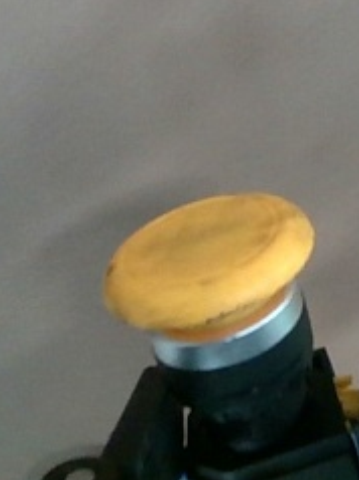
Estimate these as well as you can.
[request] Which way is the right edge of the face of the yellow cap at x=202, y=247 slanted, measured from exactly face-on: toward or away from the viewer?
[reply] Toward
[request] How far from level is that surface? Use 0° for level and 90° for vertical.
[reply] 88 degrees
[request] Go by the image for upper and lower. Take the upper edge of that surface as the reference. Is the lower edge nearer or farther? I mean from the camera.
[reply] Nearer
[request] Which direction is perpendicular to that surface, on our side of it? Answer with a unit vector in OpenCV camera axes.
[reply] x=-0.29, y=-0.82, z=-0.49
